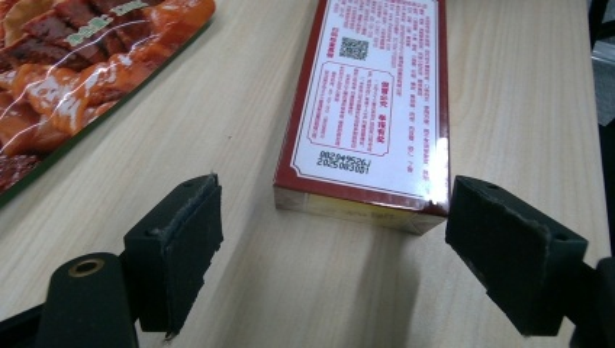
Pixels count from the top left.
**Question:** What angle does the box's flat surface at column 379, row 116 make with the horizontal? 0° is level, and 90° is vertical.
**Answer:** 0 deg

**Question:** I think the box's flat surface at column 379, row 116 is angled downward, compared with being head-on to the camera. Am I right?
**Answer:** no

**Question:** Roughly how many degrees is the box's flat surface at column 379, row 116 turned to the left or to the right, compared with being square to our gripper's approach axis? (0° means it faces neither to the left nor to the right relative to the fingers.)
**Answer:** right by 5 deg

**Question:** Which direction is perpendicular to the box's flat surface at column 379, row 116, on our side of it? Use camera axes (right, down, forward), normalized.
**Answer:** (0.06, -0.42, -0.91)

